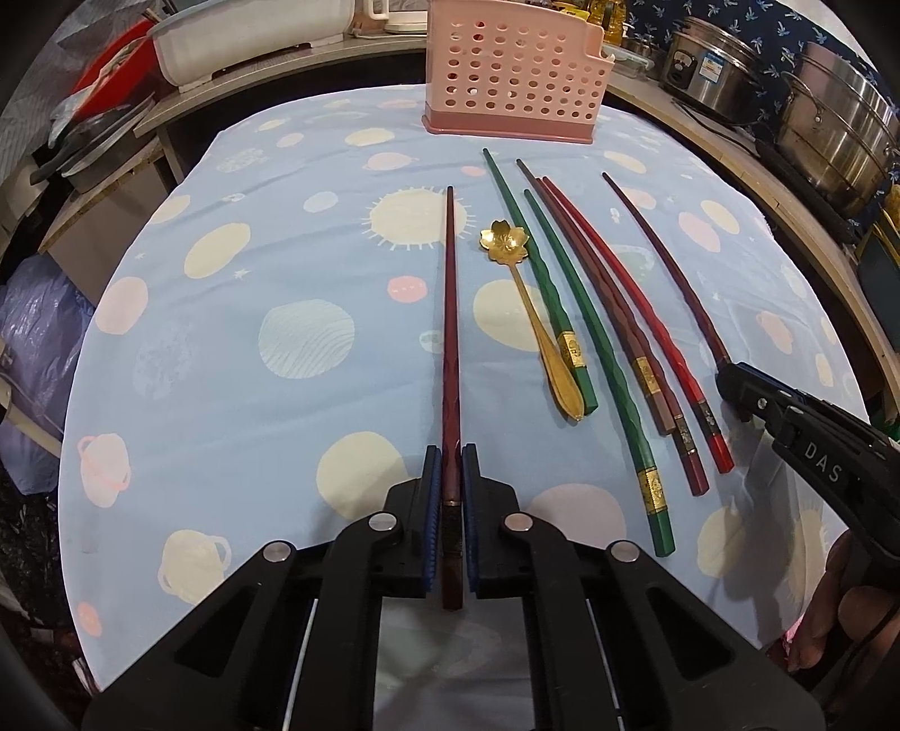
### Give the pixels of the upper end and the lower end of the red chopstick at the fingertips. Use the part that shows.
(450, 186) and (452, 610)

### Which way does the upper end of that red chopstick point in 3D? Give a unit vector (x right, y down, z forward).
[0.00, -0.85, 0.53]

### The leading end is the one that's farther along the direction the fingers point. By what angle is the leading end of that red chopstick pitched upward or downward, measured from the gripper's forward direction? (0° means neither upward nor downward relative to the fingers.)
42° up

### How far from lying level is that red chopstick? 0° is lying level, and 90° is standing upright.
2°

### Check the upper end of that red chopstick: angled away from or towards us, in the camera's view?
away

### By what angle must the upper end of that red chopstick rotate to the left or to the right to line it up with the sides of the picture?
0°

